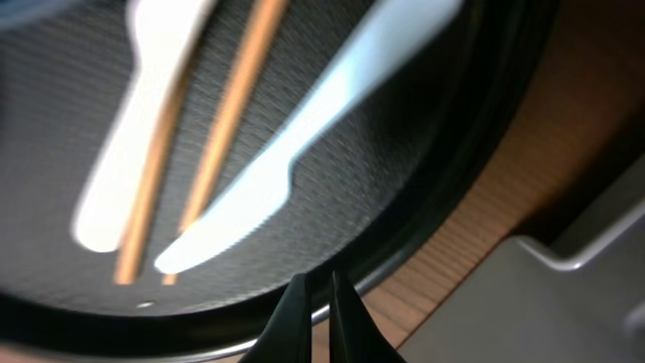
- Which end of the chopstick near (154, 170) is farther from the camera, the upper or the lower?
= Lower
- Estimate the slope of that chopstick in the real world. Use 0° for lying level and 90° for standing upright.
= 0 degrees
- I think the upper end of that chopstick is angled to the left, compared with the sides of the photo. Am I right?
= No
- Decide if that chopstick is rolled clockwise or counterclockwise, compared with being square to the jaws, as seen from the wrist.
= CW
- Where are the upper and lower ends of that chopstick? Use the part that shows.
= (185, 63) and (121, 284)
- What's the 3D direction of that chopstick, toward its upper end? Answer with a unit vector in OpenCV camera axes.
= (0.42, -0.85, -0.32)
